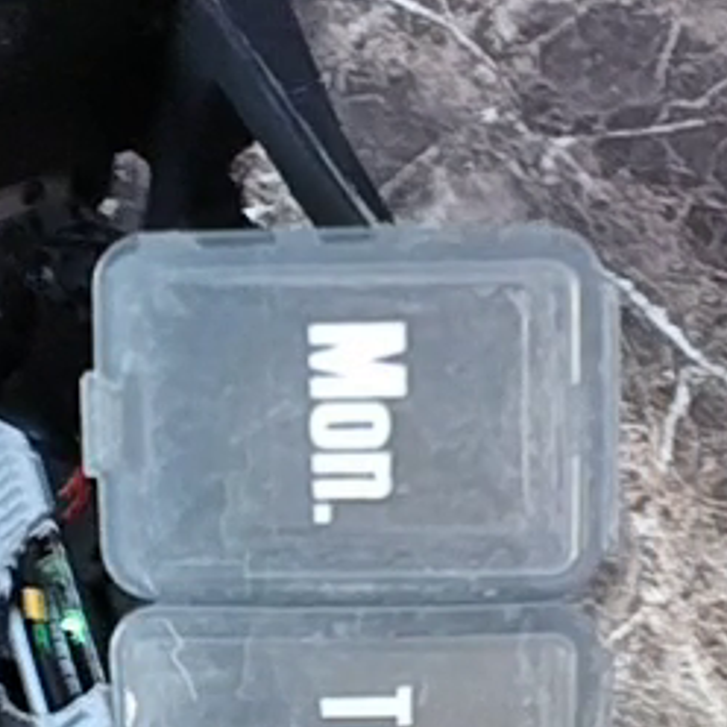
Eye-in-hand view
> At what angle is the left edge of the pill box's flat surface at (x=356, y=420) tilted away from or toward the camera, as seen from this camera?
Away by 1 degree
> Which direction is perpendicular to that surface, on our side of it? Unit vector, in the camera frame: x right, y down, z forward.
[-0.01, -0.01, -1.00]
